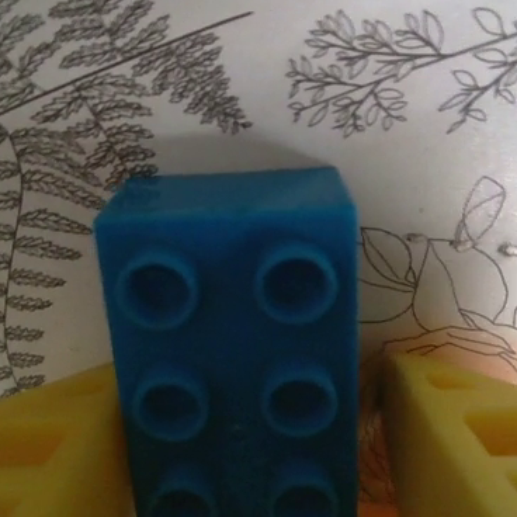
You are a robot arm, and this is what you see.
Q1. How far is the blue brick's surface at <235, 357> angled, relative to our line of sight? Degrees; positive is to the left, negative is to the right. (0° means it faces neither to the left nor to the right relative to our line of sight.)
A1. 2

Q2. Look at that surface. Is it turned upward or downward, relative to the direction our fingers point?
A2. up

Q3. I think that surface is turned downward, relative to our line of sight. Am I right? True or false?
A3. true

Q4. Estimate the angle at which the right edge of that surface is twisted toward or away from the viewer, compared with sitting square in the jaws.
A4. 0 deg

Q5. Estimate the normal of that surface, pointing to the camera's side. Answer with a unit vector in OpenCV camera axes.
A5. [0.01, 0.42, -0.91]

